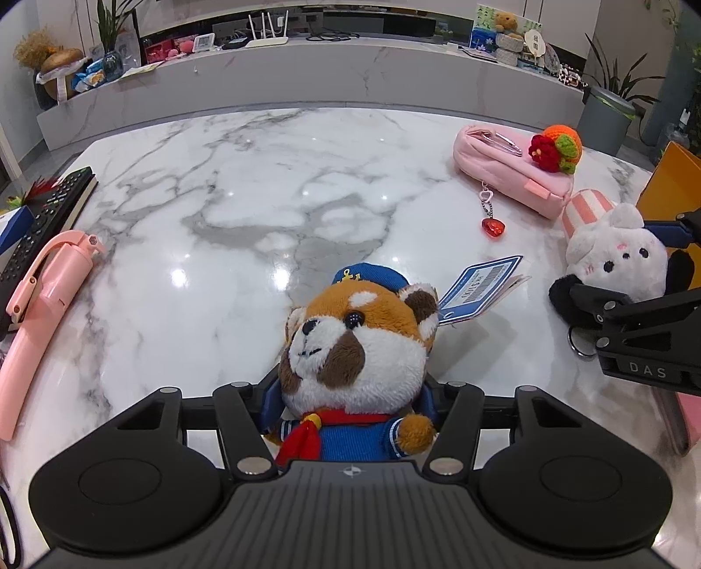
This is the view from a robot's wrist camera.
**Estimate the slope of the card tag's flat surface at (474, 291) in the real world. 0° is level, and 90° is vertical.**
34 degrees

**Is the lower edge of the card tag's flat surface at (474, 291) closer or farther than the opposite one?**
Closer

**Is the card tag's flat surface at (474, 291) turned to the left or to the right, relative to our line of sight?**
Left

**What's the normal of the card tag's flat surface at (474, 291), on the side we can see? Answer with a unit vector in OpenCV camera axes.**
(-0.46, -0.75, -0.48)

